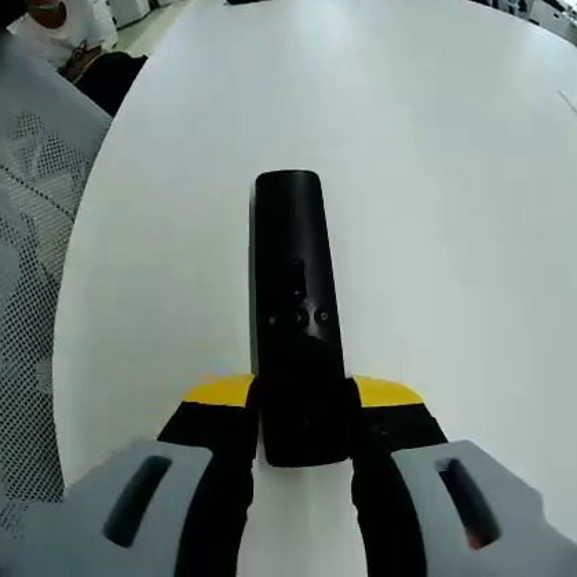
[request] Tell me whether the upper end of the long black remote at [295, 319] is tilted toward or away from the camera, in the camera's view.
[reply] Away.
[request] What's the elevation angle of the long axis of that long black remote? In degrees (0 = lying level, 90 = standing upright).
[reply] 2°.
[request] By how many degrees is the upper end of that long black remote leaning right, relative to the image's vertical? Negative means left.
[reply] -4
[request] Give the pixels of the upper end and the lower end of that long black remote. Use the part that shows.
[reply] [285, 171] and [308, 465]
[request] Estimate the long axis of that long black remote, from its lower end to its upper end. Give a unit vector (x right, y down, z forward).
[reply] (-0.06, -0.94, 0.35)
